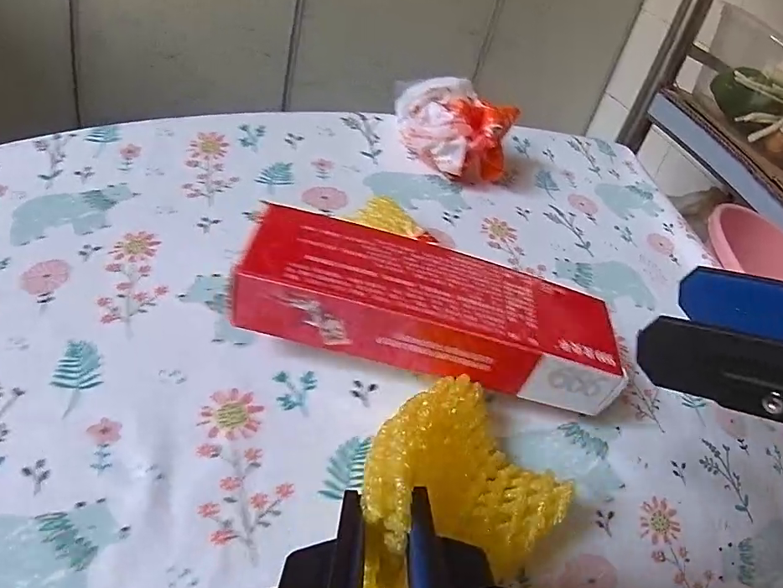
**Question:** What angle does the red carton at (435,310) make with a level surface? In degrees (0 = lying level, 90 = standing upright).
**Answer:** 0 deg

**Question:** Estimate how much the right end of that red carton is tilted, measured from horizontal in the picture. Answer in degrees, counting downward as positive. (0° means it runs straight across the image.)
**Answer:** 15

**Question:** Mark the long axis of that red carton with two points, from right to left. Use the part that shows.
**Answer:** (629,368) and (238,260)

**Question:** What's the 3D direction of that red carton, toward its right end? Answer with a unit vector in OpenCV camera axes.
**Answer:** x=0.96, y=0.26, z=0.06

